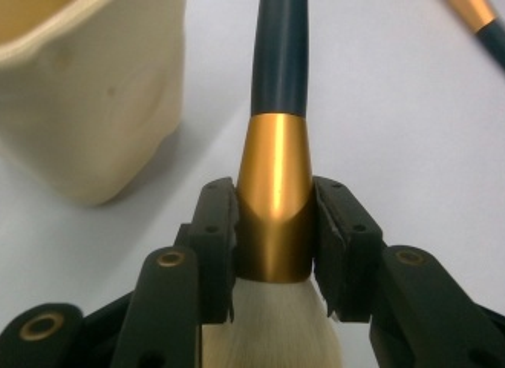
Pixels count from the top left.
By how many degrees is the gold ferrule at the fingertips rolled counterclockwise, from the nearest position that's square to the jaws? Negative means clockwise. 1
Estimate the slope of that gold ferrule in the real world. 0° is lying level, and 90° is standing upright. 18 degrees
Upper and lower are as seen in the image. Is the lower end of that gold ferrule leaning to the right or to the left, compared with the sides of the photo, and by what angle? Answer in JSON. {"direction": "right", "degrees": 2}
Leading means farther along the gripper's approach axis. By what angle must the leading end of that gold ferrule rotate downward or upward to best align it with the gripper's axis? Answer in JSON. {"turn": "down", "degrees": 70}
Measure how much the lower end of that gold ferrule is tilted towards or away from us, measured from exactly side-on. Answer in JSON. {"direction": "none", "degrees": 0}
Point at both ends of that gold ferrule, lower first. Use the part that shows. <278, 282> and <273, 113>
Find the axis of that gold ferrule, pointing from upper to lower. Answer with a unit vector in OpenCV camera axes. (0.02, 1.00, -0.05)
